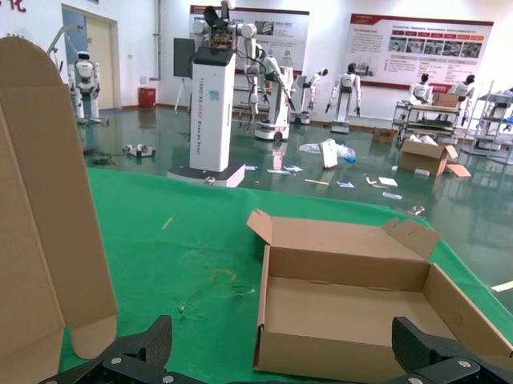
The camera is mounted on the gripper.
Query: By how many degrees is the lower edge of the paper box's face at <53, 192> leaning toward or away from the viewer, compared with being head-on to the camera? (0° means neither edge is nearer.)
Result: Away by 17°
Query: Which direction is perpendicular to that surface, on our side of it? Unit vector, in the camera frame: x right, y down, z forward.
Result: (0.54, 0.28, -0.79)
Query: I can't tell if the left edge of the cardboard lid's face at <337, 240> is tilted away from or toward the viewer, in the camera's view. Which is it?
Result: Toward
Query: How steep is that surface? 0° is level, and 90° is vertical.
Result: 5°
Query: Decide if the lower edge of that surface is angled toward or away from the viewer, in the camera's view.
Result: Toward
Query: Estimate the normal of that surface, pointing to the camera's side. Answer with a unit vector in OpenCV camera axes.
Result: (0.08, -0.96, -0.25)
